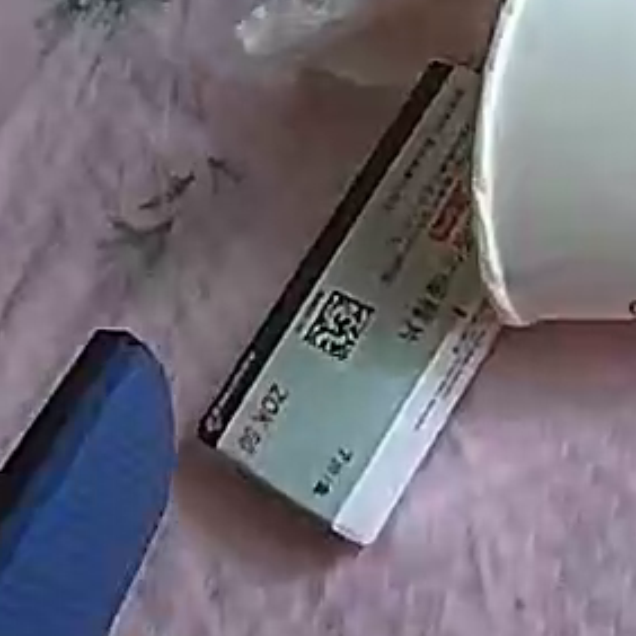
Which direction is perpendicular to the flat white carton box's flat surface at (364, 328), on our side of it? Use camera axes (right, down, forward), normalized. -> [-0.53, -0.40, -0.75]
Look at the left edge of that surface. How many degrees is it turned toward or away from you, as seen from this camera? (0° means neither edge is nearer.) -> away by 33°
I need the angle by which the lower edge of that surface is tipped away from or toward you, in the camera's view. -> toward by 27°
